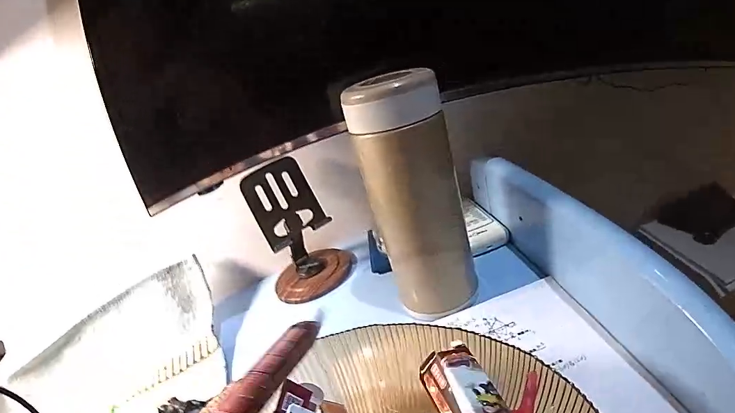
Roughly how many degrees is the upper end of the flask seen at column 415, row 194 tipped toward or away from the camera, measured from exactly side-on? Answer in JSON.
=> {"direction": "toward", "degrees": 25}
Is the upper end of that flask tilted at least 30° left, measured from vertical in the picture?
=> no
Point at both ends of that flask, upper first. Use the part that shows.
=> column 384, row 73 and column 448, row 315
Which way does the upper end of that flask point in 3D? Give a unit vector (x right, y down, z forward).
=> (-0.30, -0.87, -0.39)
